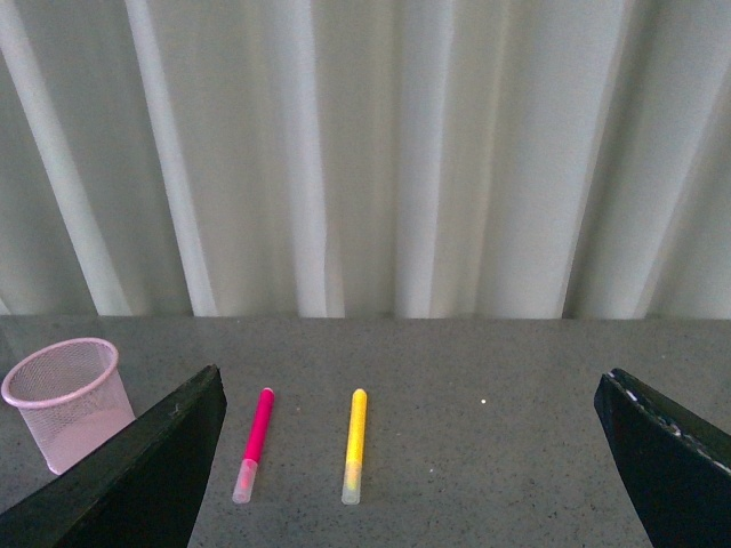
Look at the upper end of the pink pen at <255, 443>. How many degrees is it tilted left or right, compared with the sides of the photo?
right by 15 degrees
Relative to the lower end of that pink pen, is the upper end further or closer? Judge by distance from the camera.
further
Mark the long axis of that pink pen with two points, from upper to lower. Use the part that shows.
<269, 388> and <239, 503>
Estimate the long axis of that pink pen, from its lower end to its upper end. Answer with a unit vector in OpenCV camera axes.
x=0.02, y=-0.52, z=0.86
